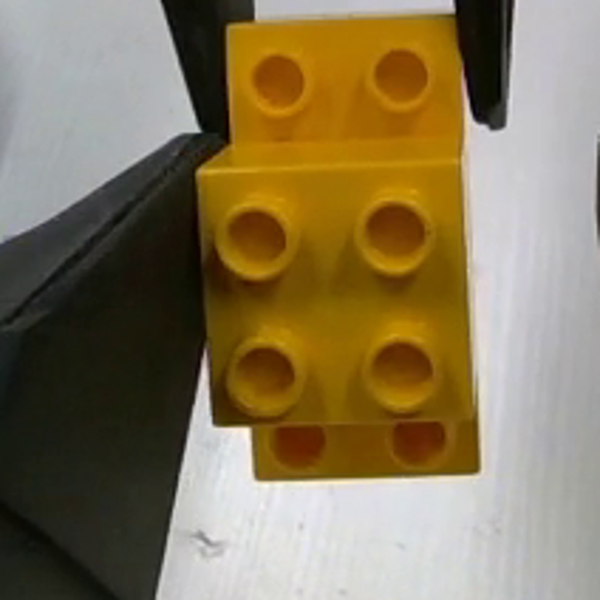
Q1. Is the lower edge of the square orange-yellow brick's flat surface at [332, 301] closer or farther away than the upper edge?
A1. Farther away.

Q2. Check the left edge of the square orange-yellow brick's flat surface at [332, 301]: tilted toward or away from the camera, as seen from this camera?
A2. Away.

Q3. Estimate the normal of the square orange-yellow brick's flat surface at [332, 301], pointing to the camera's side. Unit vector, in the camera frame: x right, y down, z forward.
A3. x=-0.19, y=0.30, z=-0.93

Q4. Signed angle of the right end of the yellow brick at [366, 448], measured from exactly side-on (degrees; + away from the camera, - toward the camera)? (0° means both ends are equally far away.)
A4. -6

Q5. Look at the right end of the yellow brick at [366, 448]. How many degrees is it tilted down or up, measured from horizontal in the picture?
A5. 2 degrees up.

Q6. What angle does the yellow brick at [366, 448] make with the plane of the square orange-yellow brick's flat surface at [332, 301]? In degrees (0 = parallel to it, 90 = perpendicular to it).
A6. 3 degrees.

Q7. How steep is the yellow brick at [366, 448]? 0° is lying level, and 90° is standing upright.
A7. 1 degree.

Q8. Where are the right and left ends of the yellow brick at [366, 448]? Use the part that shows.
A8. [478, 444] and [252, 452]

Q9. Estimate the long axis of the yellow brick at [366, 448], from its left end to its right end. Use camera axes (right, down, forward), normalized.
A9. x=0.99, y=-0.02, z=-0.15

